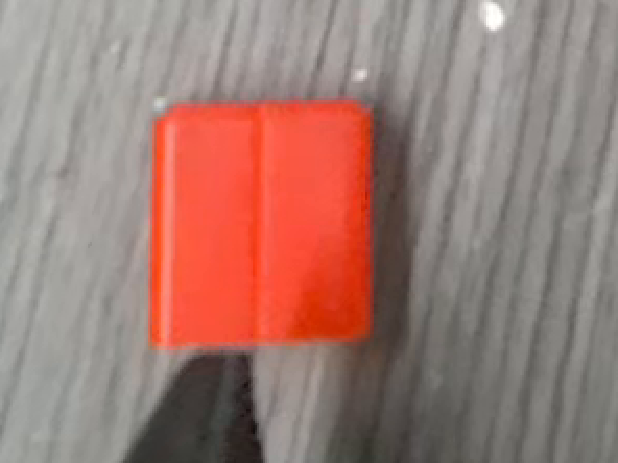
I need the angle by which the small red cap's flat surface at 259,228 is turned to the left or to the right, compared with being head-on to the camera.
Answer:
2 deg left
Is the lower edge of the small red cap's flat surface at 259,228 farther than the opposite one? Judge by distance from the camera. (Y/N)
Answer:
Y
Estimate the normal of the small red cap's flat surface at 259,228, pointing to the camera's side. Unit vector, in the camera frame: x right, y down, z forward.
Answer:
[-0.01, 0.17, -0.98]
